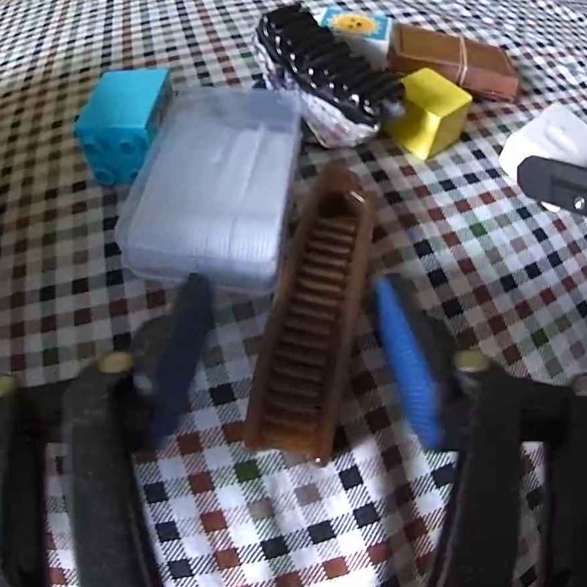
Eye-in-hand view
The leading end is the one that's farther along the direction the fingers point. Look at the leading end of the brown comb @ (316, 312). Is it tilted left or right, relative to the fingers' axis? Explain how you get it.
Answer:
Ends: upper (348, 164); lower (279, 456)
Axis, lower to upper (right, down, forward): (0.23, -0.87, 0.43)
Fingers: (-0.01, -0.52, 0.86)
Result: Right
